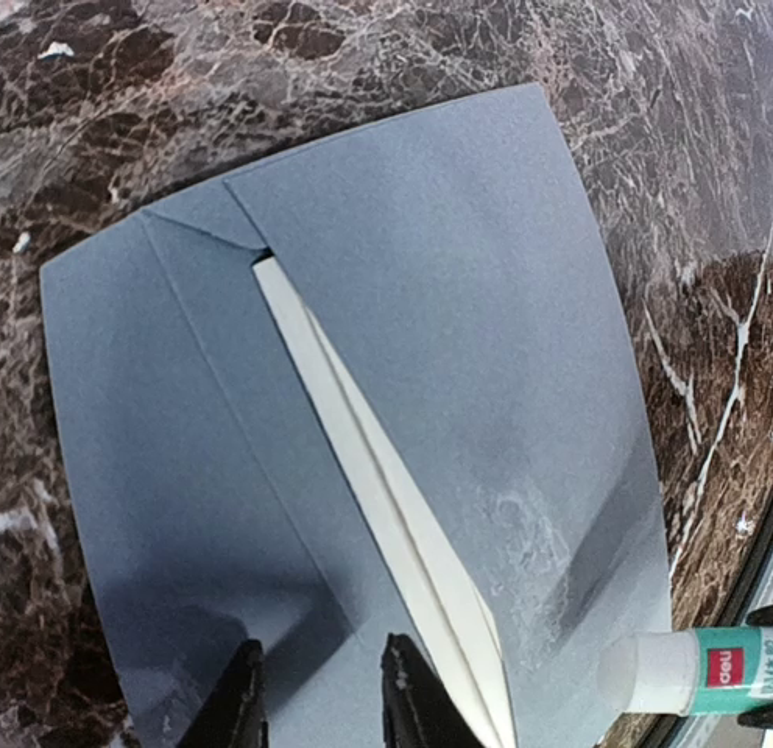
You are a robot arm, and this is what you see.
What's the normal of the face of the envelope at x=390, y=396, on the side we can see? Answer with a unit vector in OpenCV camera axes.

x=0.54, y=0.03, z=-0.84

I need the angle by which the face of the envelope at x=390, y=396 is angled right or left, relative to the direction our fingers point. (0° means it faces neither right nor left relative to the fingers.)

right by 27°

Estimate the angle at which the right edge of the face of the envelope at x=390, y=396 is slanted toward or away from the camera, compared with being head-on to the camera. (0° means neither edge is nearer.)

away by 33°

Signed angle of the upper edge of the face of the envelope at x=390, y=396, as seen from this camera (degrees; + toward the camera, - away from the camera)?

5

